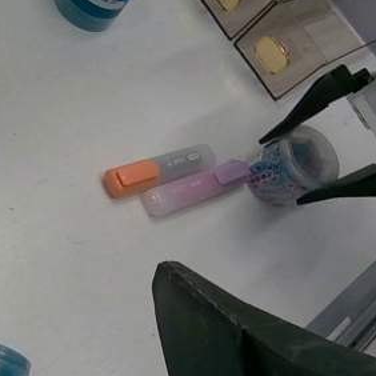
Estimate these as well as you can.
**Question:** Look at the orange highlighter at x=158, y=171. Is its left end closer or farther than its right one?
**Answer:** closer

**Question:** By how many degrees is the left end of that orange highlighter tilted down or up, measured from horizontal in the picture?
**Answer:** down by 19 deg

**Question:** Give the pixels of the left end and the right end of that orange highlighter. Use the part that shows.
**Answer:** x=106, y=188 and x=213, y=152

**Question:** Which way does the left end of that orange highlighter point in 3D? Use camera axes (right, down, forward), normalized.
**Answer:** (-0.62, 0.24, -0.74)

